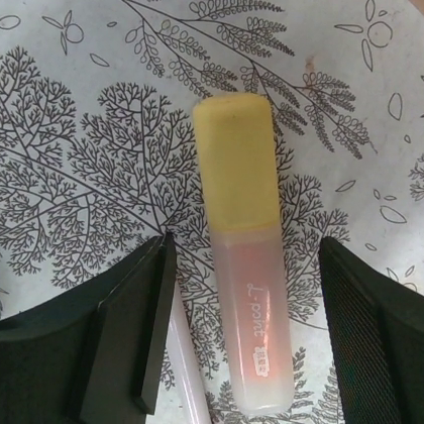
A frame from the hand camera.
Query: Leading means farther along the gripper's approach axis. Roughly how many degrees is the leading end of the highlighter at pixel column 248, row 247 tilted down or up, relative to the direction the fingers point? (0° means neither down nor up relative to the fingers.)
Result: Up by 58 degrees
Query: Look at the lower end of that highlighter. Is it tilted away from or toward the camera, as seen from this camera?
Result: Away
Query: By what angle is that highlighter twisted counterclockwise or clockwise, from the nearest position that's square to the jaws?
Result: Counterclockwise by 7 degrees
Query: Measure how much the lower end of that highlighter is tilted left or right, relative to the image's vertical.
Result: Right by 7 degrees
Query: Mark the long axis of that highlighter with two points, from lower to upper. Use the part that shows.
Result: column 267, row 414 and column 230, row 94
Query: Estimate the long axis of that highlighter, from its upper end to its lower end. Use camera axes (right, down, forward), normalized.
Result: [0.13, 0.93, 0.35]
